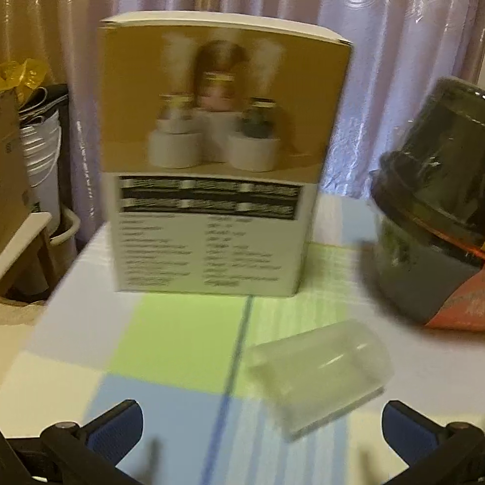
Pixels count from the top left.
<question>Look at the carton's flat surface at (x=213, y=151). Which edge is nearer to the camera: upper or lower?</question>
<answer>The upper edge.</answer>
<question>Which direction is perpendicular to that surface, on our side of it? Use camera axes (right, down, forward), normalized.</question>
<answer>[0.05, 0.55, -0.83]</answer>
